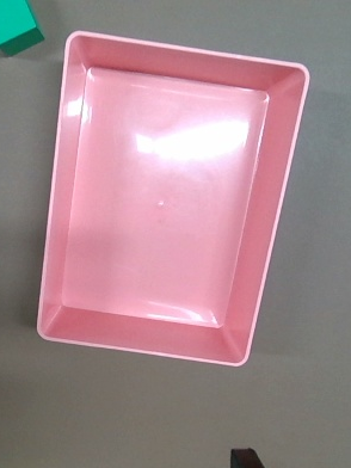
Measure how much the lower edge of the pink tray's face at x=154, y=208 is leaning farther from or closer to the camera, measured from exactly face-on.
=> 5 degrees farther.
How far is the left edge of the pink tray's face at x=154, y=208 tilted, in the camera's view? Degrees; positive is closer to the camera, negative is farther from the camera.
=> 2
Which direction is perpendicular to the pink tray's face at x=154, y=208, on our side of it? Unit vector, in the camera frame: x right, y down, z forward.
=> (0.08, 0.14, -0.99)
